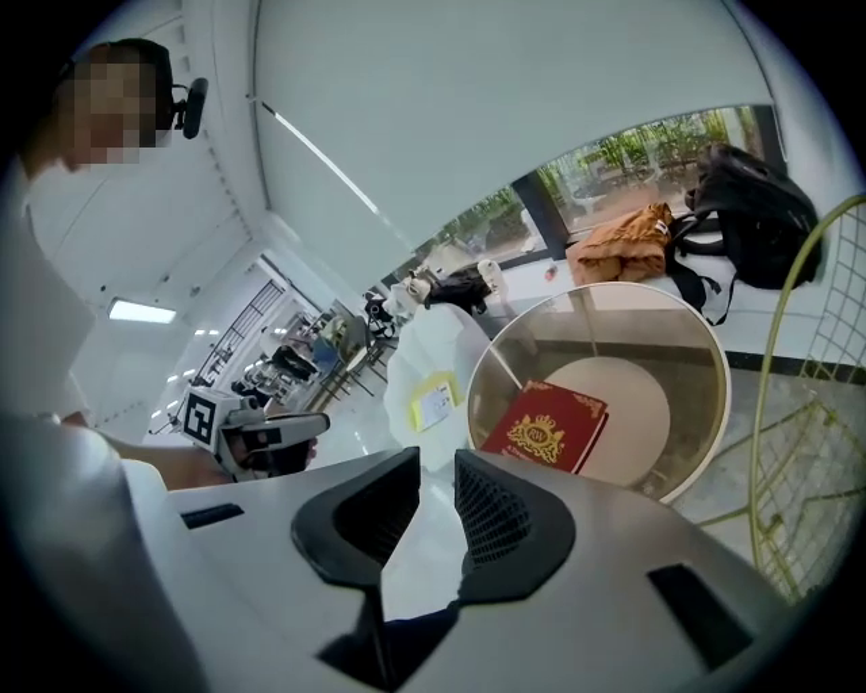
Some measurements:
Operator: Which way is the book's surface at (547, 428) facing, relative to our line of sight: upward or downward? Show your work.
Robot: Normal (right, down, forward): [-0.65, -0.62, -0.45]
Result: Up.
